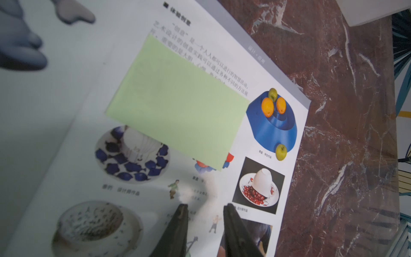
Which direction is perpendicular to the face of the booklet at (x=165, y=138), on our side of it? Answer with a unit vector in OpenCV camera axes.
x=0.48, y=-0.01, z=-0.88

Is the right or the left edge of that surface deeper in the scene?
The right edge.

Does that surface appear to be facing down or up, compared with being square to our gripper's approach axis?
Up.

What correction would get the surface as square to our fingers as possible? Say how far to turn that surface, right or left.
Turn it 31° left.

